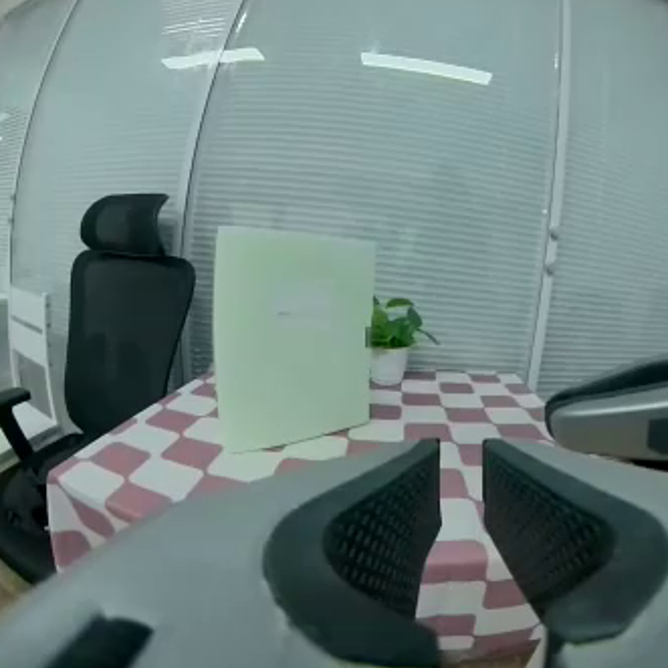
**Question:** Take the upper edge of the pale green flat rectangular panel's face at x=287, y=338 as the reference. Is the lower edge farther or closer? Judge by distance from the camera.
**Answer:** farther

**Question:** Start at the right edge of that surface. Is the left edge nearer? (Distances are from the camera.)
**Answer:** yes

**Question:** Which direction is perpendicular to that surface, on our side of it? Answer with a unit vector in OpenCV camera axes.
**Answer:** x=0.36, y=0.22, z=-0.91

